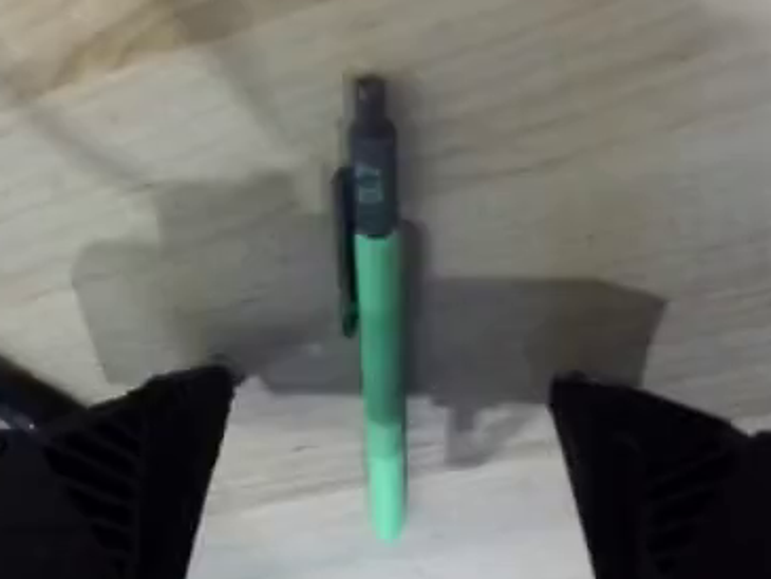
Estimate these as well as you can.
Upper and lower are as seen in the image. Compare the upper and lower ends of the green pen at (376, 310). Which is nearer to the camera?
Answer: Upper
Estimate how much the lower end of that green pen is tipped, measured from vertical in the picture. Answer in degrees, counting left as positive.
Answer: -3
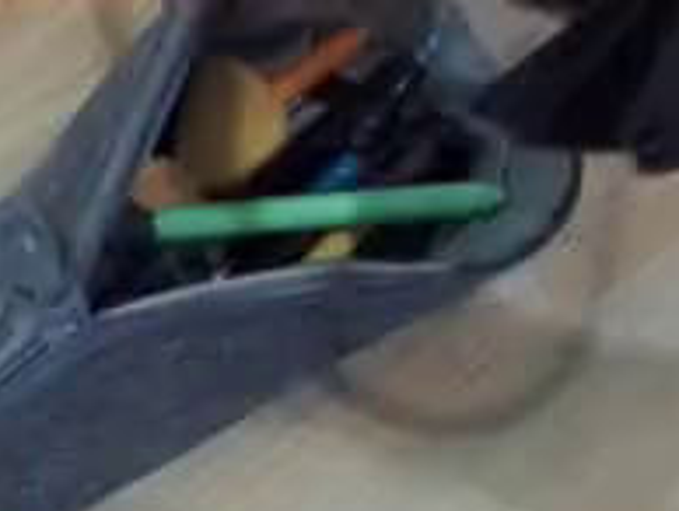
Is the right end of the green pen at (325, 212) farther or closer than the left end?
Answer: Farther
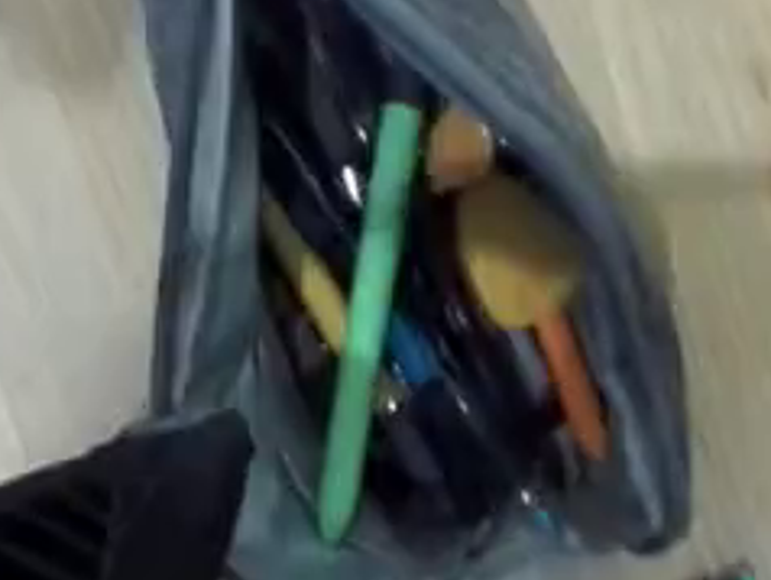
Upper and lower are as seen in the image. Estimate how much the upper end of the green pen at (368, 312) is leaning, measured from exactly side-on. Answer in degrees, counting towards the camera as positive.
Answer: 5
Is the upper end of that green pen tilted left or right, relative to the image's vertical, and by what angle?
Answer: Right by 10 degrees
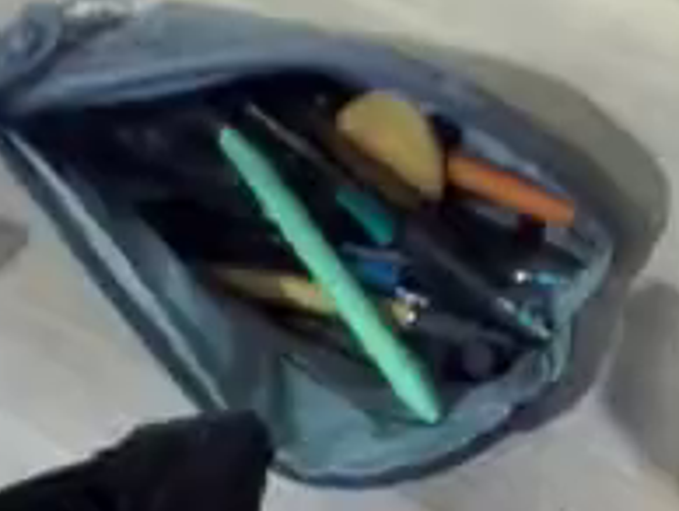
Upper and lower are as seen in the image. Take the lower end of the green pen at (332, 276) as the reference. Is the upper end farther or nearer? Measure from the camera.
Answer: Farther
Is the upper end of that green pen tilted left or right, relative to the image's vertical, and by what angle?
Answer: Left by 36 degrees
